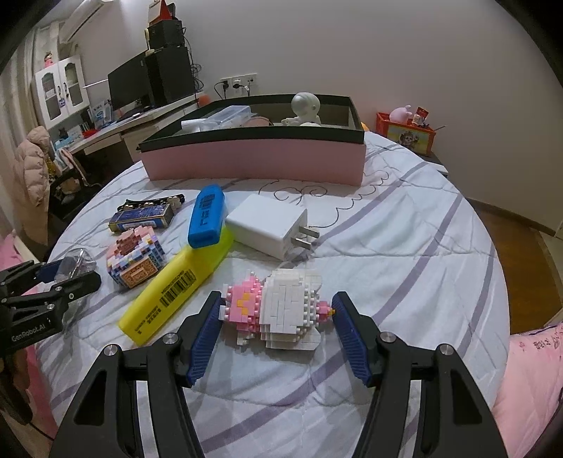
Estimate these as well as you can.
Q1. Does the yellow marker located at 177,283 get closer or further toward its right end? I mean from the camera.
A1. further

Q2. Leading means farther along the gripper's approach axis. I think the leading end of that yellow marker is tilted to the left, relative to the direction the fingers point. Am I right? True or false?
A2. false

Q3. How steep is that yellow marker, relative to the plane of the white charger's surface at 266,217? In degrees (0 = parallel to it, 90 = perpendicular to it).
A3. 4°

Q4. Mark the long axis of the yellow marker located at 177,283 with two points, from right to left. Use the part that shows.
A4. 232,234 and 126,334

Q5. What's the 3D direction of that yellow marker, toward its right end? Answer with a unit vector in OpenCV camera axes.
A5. x=0.55, y=-0.56, z=0.62

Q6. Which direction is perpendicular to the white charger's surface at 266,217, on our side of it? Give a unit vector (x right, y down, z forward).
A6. x=-0.07, y=-0.71, z=-0.70

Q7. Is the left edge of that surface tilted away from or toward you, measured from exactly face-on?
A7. away

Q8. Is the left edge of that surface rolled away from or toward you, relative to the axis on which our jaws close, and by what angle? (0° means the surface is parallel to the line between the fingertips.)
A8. 5° away

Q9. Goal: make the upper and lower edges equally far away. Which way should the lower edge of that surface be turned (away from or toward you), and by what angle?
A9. turn it 49° away from me

